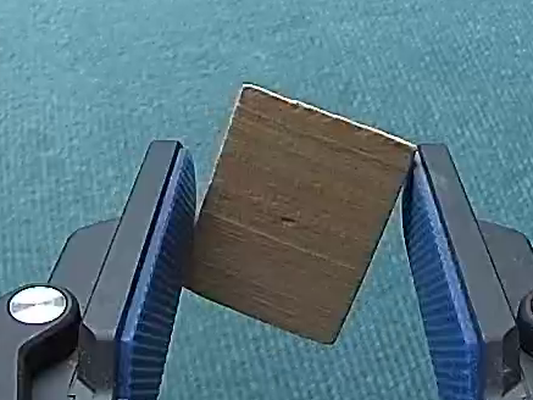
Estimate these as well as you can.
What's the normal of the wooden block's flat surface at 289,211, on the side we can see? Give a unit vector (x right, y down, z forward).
[-0.21, 0.28, -0.94]

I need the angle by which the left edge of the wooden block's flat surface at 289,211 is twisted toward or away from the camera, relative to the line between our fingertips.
11 deg away from the camera

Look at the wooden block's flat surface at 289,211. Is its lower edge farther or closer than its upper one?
Farther

